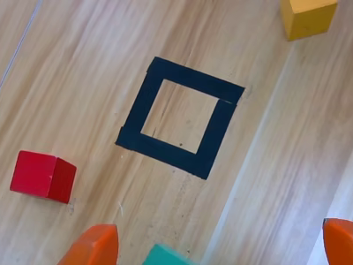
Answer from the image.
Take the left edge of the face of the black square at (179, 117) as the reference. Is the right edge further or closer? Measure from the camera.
closer

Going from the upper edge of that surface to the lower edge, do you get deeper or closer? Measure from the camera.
closer

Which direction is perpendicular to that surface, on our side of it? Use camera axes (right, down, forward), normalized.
[-0.19, -0.33, -0.92]

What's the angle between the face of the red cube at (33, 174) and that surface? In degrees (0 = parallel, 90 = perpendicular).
2°

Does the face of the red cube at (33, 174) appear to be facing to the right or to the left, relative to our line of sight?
to the left

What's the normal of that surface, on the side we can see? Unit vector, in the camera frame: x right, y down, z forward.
[-0.20, -0.31, -0.93]

